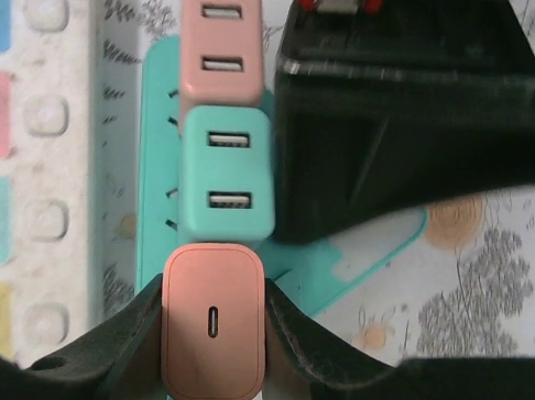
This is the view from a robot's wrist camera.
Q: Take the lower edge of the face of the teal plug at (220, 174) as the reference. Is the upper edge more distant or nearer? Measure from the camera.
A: More distant
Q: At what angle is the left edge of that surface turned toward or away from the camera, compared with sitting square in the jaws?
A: 4 degrees toward
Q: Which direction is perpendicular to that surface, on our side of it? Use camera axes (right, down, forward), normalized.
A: x=0.17, y=-0.24, z=-0.95
